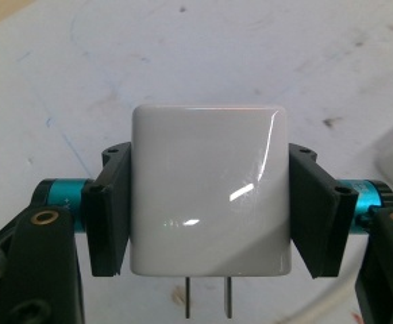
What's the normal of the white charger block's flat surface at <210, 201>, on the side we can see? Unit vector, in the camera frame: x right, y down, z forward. [0.03, -0.08, -1.00]
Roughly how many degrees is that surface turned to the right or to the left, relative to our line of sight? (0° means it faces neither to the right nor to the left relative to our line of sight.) to the right by 4°
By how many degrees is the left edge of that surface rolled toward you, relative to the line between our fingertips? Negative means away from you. -2
